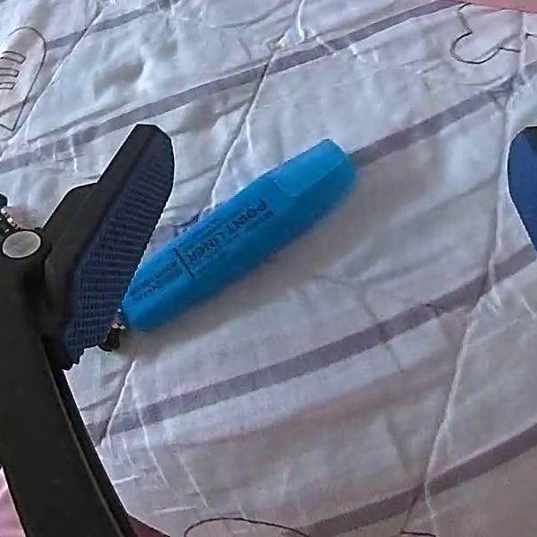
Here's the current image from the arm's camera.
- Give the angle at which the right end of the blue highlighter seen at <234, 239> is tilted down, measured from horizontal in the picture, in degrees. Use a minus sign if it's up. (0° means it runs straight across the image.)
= -35
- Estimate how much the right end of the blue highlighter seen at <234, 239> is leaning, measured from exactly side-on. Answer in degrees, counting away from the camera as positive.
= 1
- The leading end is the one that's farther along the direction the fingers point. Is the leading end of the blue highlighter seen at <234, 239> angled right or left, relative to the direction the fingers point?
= Right
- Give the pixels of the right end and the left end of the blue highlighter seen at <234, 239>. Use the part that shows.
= <347, 155> and <117, 317>
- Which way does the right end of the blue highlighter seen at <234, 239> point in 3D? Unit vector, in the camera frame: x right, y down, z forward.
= x=0.79, y=-0.61, z=0.04
